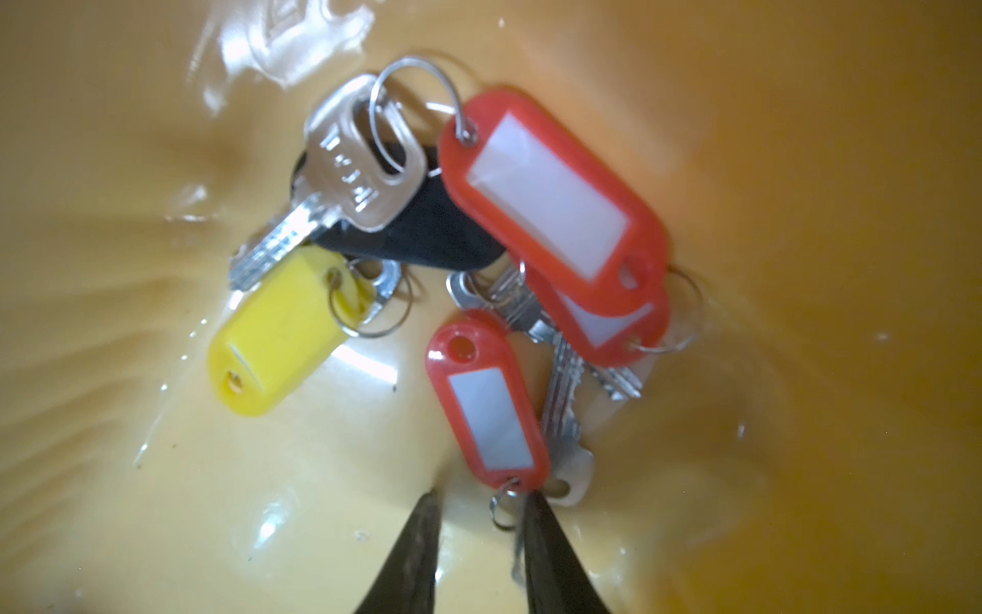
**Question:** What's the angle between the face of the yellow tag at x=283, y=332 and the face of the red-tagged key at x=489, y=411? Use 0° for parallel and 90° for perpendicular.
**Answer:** 7°

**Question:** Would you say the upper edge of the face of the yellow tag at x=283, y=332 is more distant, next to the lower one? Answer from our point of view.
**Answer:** nope

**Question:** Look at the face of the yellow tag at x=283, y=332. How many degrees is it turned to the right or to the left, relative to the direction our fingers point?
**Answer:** 2° right

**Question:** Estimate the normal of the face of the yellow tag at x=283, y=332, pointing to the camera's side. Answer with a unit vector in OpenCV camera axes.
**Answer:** x=0.06, y=0.32, z=-0.94

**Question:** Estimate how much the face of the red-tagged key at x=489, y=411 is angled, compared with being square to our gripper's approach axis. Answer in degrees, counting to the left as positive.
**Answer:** 5

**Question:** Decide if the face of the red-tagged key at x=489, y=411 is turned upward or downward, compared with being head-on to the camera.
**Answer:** down

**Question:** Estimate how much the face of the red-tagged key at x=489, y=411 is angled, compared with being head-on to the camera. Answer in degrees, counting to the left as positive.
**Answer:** 5

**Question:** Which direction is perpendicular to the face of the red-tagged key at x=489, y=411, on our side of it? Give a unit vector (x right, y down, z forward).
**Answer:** x=-0.06, y=0.35, z=-0.93

